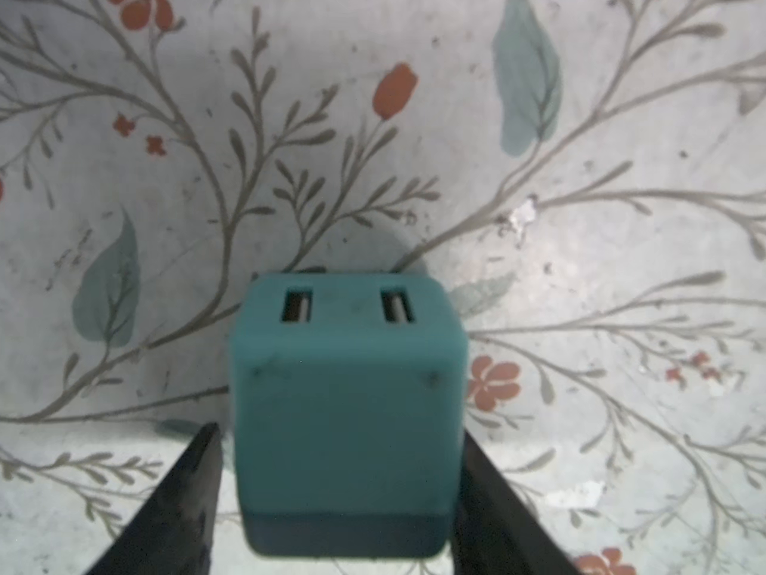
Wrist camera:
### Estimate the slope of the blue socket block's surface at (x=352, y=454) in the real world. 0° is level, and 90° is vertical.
5°

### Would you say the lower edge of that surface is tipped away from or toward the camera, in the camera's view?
Away

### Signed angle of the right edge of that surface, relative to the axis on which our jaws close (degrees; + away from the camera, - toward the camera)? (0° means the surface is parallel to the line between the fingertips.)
-2

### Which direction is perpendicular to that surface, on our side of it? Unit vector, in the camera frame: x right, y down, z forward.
(0.11, 0.42, -0.90)

